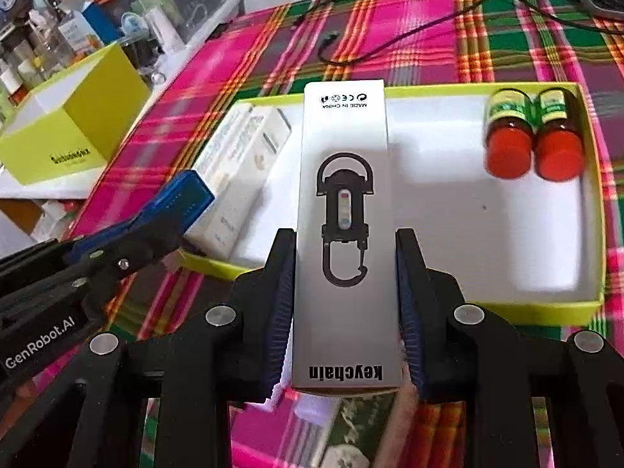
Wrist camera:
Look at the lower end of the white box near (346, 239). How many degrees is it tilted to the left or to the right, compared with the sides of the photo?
0 degrees
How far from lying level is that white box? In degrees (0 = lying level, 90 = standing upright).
12 degrees
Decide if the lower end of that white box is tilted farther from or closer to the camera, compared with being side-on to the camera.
closer to the camera
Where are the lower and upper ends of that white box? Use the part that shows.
(347, 395) and (345, 80)
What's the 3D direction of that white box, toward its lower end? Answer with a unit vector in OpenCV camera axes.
(-0.04, 0.94, -0.35)
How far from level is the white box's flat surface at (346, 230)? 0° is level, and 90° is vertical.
19 degrees
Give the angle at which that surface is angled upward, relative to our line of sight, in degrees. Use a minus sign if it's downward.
21
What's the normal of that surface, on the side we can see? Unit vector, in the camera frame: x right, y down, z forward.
(-0.15, -0.35, -0.92)
